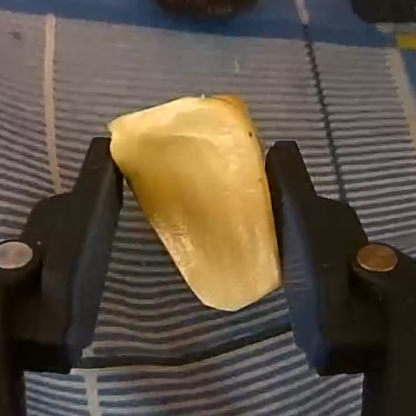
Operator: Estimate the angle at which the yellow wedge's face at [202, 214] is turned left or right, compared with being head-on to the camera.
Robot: left by 13 degrees
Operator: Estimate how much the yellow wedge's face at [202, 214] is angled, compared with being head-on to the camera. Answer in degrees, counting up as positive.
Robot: -26
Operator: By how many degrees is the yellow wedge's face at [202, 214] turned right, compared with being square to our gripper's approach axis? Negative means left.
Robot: -14
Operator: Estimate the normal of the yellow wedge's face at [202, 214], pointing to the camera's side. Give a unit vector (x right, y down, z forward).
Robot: x=-0.20, y=0.42, z=-0.89
